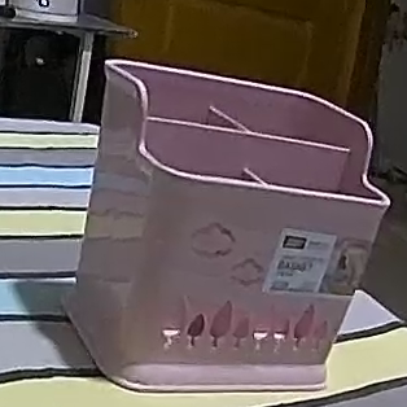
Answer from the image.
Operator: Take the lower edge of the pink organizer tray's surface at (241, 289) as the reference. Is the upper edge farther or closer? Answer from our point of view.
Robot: closer
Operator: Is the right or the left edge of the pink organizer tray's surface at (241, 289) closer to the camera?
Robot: left
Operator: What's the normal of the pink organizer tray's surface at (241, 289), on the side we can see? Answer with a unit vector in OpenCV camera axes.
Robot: [0.43, 0.41, -0.81]
